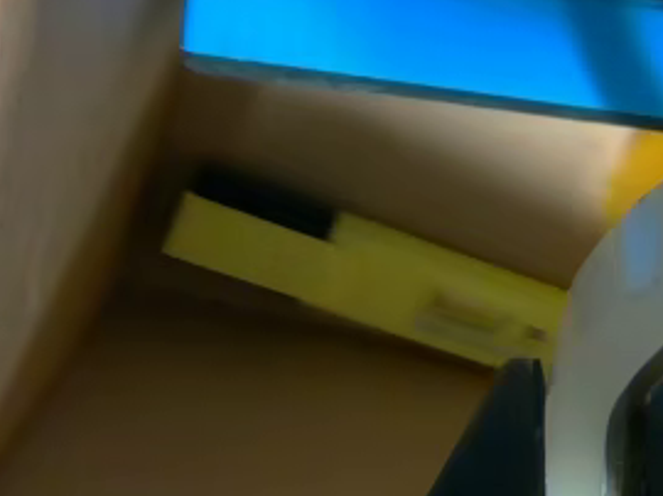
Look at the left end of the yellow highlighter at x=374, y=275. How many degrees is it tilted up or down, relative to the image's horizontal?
Up by 19 deg
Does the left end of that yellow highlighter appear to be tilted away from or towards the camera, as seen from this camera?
Towards the camera
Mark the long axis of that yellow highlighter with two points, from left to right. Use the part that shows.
x=178, y=206 and x=556, y=338
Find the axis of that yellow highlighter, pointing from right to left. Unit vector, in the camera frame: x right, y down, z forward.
(-0.93, -0.36, -0.10)
